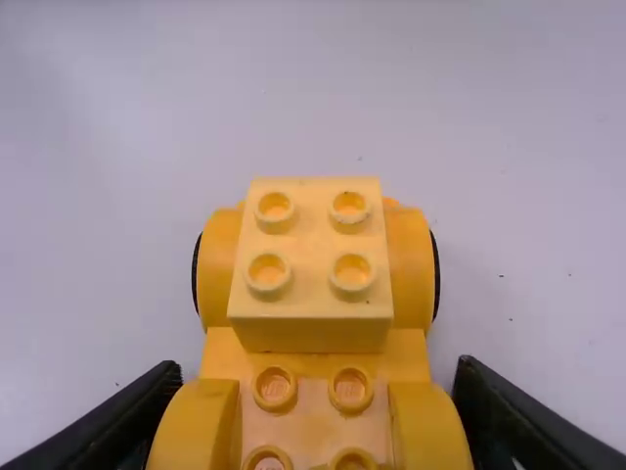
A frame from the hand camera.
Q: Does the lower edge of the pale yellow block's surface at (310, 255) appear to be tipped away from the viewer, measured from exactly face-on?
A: nope
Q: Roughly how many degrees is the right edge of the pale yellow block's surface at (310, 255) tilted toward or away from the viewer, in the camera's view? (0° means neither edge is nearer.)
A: 3 degrees toward
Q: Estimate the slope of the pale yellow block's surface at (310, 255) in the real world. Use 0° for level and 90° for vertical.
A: 2 degrees
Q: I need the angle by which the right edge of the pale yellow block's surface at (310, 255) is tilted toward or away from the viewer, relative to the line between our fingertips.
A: 2 degrees toward
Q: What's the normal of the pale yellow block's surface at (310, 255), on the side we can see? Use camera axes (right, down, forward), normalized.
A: [-0.05, -0.56, -0.83]
